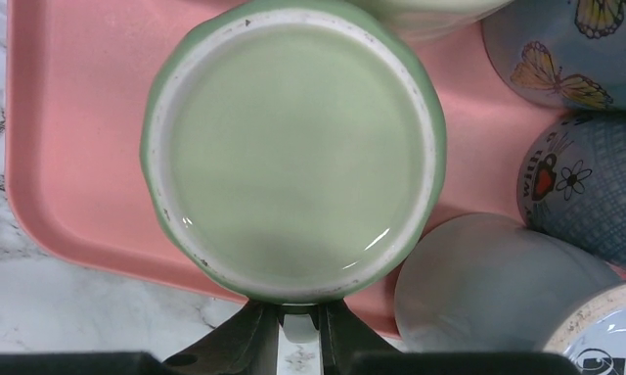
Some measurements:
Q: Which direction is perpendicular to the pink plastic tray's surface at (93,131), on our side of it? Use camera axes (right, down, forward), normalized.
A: (0.01, 0.18, -0.98)
